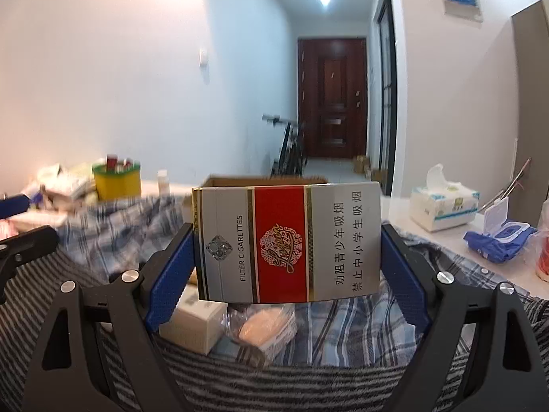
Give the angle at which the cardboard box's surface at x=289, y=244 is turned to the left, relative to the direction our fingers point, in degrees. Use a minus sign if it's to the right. 0
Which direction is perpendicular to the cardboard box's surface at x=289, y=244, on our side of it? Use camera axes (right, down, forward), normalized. x=-0.05, y=0.02, z=-1.00
